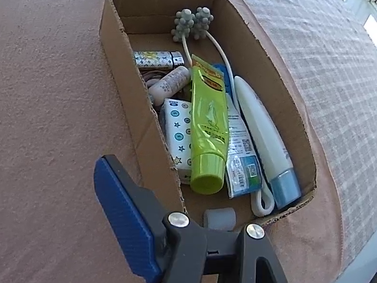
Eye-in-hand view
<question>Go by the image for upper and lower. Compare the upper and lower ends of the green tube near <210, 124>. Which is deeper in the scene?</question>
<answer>The upper end.</answer>
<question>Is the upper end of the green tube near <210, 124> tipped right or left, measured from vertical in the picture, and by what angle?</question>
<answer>0 degrees.</answer>
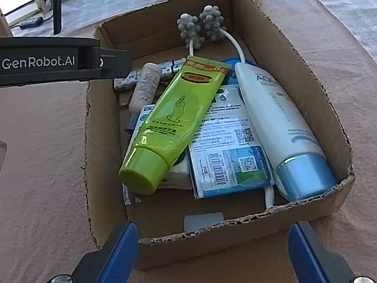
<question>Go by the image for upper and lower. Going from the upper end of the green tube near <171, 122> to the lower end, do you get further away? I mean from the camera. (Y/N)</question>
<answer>N</answer>
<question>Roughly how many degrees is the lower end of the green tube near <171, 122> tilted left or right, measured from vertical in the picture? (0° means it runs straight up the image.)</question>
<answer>32 degrees left.</answer>
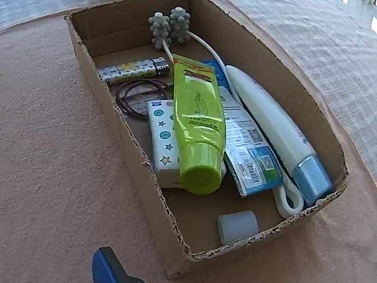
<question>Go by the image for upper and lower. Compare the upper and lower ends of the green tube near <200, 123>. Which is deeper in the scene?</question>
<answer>The upper end.</answer>
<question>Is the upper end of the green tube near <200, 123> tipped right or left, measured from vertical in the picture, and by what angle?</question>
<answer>4 degrees left.</answer>
